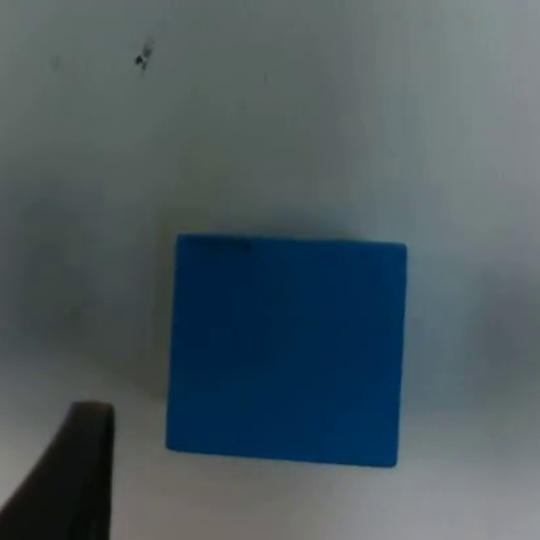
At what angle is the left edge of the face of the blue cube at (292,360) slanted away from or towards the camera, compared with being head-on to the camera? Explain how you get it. Normal (right, down, forward): [0.04, 0.01, -1.00]
Result: Towards the camera by 4 deg.
